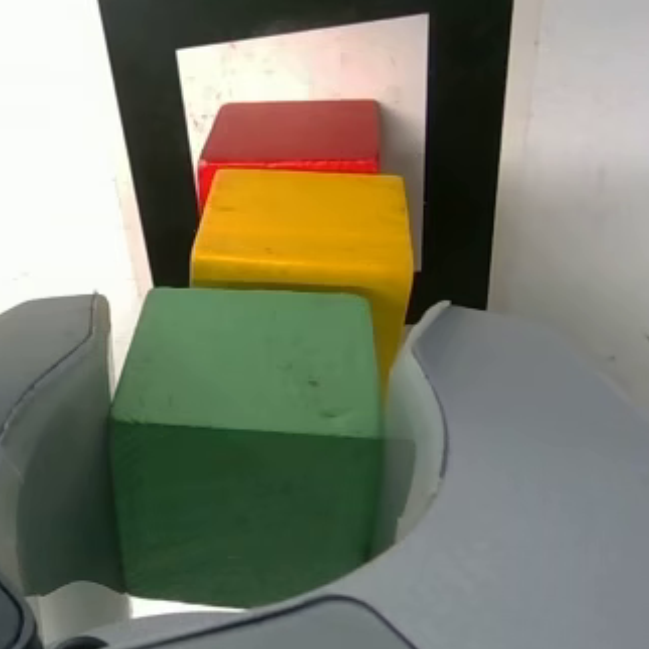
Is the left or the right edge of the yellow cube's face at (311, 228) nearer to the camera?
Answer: left
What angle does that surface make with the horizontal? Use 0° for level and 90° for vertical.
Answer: 88°
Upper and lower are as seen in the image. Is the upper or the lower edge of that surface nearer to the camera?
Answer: lower
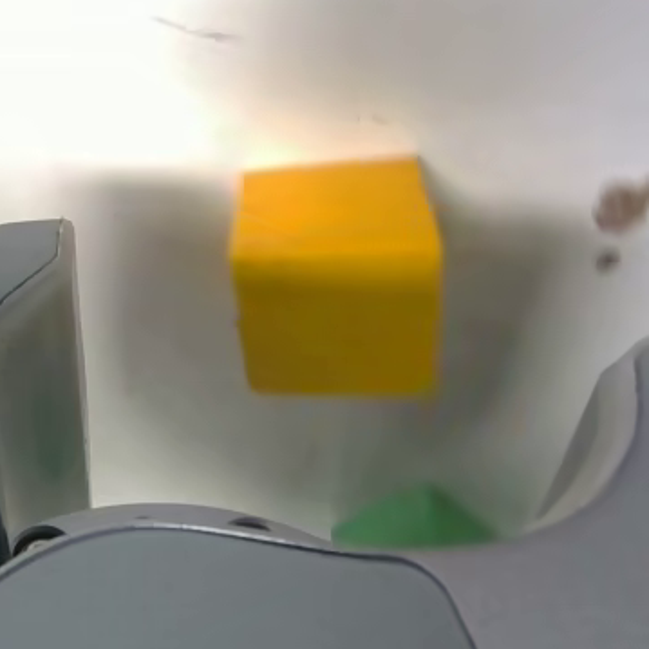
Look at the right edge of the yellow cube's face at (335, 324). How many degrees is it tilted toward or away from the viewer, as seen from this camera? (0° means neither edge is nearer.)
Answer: away by 3°
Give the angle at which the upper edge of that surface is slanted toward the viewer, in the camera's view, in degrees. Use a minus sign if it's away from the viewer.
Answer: 37
